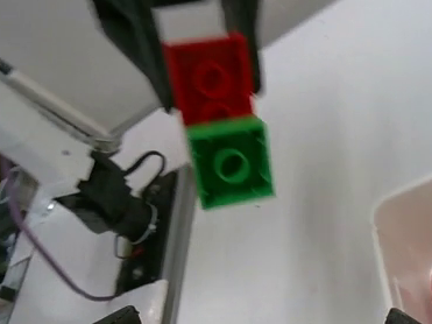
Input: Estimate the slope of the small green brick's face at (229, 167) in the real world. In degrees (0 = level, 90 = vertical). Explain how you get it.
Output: Normal (right, down, forward): x=0.06, y=0.23, z=-0.97
Up: x=-0.69, y=-0.54, z=-0.49
Result: 72°
